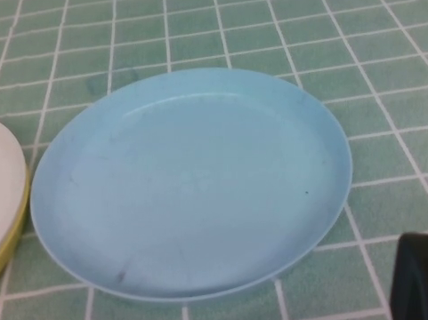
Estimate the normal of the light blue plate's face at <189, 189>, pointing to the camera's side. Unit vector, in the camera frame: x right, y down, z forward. [-0.09, -0.67, -0.74]
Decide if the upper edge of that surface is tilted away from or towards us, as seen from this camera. away
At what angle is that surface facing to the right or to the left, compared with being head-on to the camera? left by 9°
